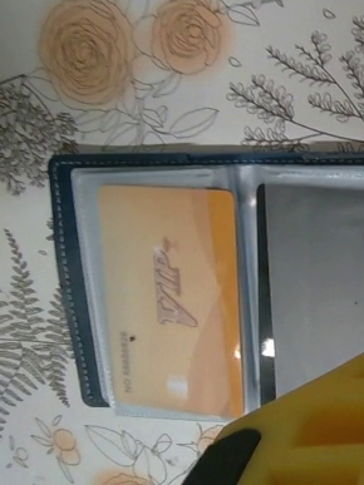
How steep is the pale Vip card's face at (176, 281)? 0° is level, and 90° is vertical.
2°
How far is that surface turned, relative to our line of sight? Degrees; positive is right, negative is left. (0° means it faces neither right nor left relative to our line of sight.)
-36
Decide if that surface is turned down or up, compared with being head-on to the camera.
Down
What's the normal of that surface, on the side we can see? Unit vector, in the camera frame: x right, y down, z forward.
x=-0.55, y=0.28, z=-0.79
